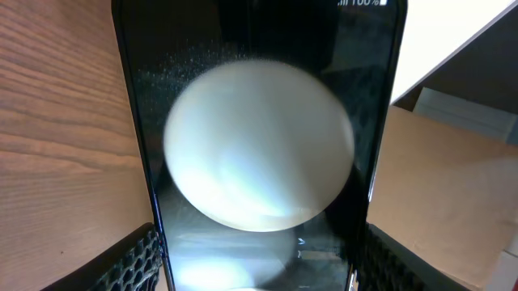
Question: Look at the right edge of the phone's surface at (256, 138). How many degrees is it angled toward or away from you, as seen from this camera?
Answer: 2° toward me

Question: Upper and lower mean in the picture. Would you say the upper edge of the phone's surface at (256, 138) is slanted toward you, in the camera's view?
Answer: yes

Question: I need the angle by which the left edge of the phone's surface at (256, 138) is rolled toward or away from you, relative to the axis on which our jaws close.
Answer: 0°

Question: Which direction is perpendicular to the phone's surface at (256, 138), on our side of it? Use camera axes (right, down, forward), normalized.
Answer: (-0.02, 0.36, -0.93)

